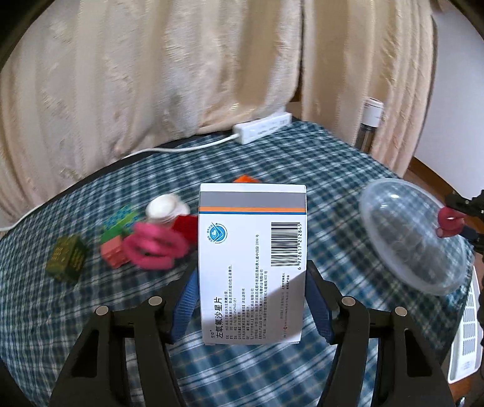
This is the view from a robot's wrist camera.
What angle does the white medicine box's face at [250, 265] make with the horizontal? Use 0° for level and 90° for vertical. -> 36 degrees
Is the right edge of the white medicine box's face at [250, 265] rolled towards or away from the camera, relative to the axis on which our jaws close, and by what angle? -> 1 degree away
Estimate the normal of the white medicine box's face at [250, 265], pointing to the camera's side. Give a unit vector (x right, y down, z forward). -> x=-0.02, y=-0.20, z=-0.98
